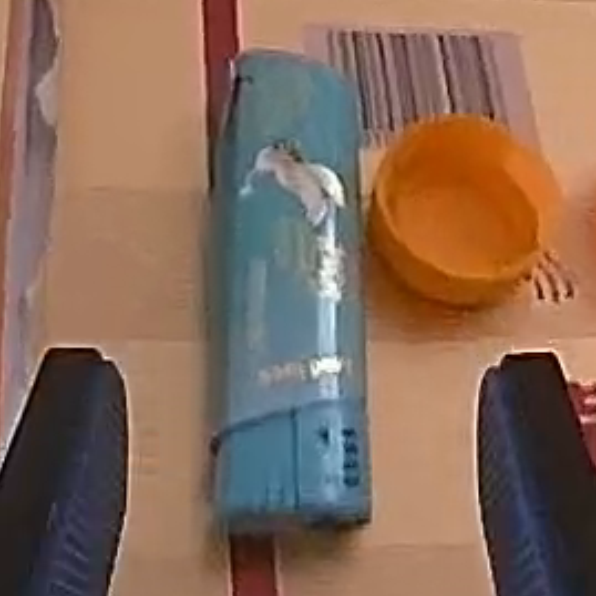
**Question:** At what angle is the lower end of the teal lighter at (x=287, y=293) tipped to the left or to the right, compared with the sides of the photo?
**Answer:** 0°

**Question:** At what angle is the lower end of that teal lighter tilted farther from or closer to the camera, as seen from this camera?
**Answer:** 32° closer

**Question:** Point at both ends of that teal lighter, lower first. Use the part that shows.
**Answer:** (x=288, y=535) and (x=286, y=52)

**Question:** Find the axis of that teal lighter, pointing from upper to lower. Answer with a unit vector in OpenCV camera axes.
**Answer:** (0.01, 0.86, -0.51)

